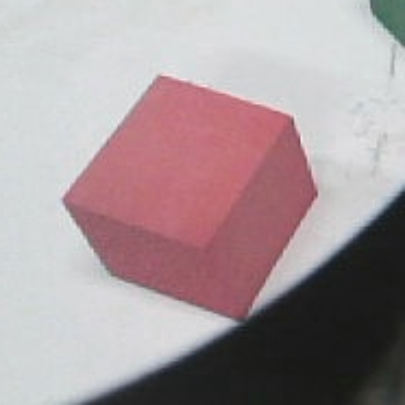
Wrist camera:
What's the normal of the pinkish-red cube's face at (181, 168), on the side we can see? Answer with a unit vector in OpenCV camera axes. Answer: (-0.24, -0.51, -0.82)
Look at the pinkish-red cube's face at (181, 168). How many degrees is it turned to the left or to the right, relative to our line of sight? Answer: left by 18 degrees
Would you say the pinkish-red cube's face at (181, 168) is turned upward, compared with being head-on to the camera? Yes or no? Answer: yes
